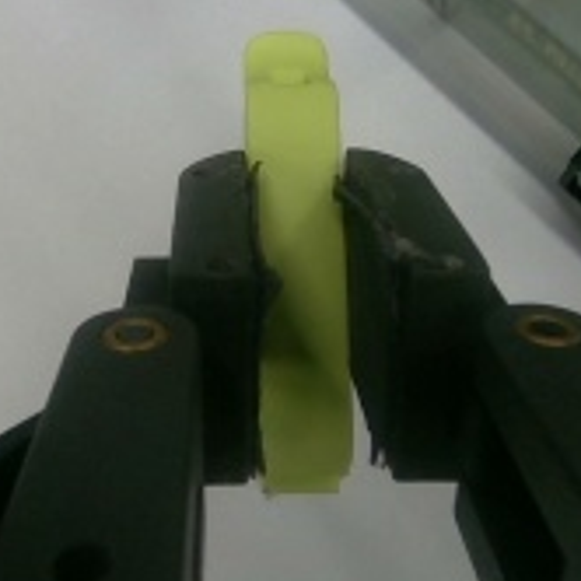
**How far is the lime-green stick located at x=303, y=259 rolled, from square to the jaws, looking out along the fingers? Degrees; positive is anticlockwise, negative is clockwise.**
2

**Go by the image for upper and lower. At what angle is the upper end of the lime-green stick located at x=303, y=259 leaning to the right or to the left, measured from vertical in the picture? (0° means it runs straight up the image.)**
Left by 3°

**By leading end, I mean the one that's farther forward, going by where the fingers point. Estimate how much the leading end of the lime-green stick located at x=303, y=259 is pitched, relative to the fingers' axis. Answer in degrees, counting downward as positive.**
-66

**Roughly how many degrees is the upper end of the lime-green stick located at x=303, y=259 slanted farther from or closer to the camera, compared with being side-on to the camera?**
Farther by 5°

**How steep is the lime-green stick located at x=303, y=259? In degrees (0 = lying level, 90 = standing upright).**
2°

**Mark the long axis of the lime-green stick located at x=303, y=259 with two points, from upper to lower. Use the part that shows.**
x=293, y=32 and x=313, y=492

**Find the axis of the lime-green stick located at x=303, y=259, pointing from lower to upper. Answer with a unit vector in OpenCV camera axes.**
(-0.04, -1.00, 0.04)

